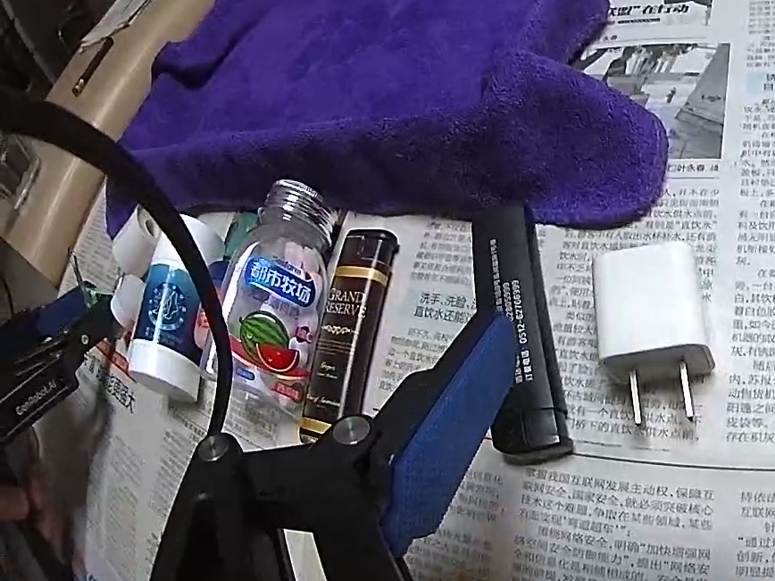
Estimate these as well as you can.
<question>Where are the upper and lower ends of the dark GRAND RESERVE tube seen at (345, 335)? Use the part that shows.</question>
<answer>(377, 225) and (324, 446)</answer>
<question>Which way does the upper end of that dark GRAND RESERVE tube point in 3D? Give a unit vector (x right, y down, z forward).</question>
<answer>(0.28, -0.91, 0.31)</answer>
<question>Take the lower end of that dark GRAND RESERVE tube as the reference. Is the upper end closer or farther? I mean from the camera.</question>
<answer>Farther.</answer>
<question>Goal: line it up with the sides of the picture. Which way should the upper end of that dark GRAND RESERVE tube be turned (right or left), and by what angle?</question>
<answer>Turn it 14 degrees left.</answer>
